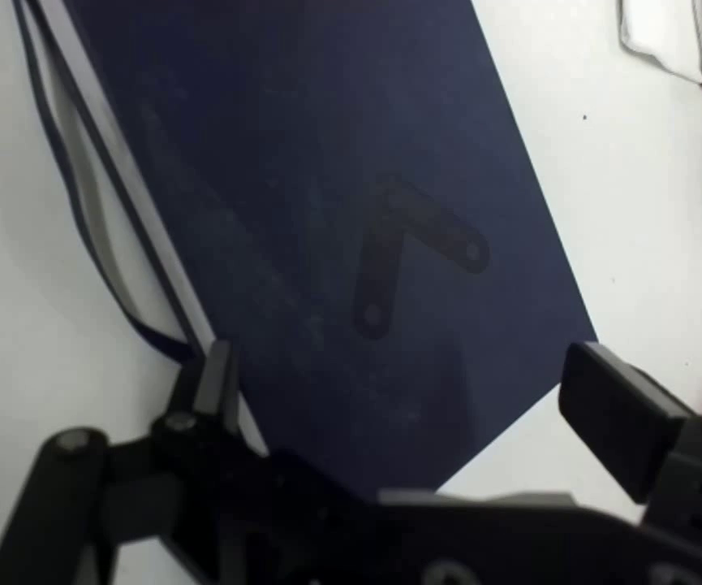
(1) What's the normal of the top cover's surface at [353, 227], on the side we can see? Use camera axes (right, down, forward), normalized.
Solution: (0.57, -0.08, -0.82)
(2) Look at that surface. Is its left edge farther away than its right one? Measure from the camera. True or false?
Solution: False
